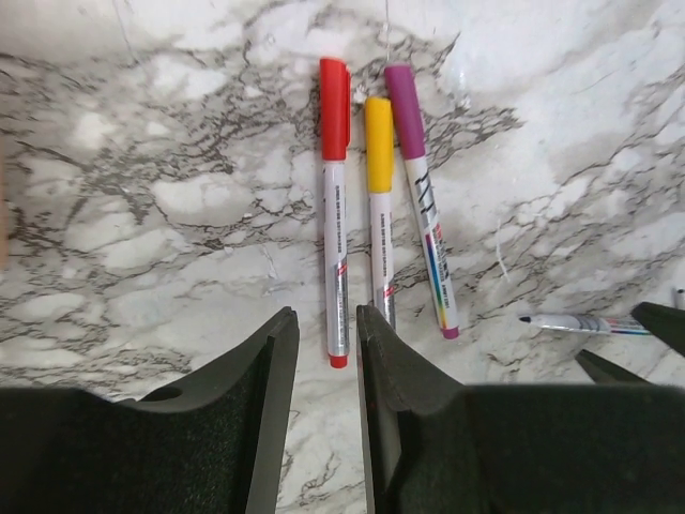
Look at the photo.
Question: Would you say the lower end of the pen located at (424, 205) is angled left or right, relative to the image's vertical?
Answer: right

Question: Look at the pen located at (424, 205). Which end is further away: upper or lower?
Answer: the lower end

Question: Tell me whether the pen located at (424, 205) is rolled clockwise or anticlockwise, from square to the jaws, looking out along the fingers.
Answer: anticlockwise

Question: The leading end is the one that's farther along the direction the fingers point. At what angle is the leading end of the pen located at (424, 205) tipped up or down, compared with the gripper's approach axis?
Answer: 59 degrees up

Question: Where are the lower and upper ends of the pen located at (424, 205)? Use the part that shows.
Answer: (451, 338) and (395, 64)

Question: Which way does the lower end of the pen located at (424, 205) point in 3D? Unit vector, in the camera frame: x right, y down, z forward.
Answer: [0.26, 0.92, 0.30]

